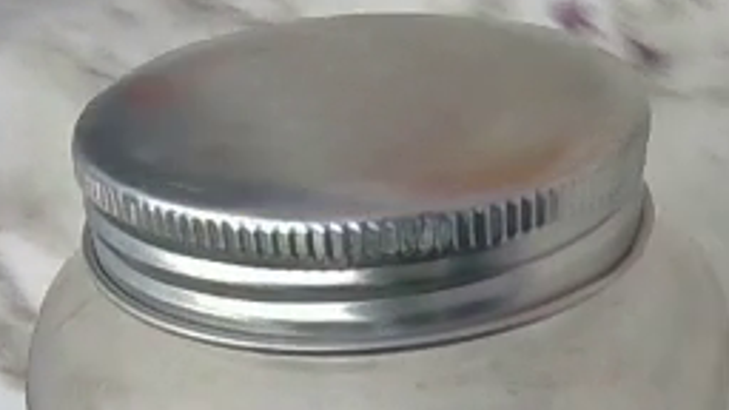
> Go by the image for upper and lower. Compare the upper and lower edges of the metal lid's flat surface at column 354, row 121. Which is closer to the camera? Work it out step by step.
Normal (right, down, forward): x=-0.08, y=-0.90, z=-0.42
Result: the lower edge
